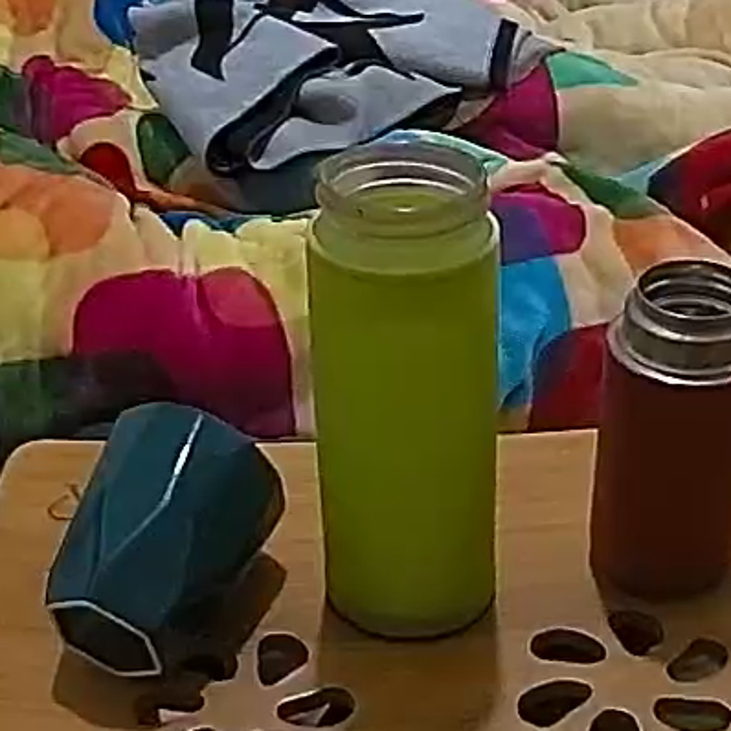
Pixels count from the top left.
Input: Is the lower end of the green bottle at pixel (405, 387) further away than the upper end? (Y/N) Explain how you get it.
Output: Ends: lower (420, 636); upper (392, 135)
Axis, upper to lower (right, down, forward): (0.06, 0.85, 0.52)
Result: Y
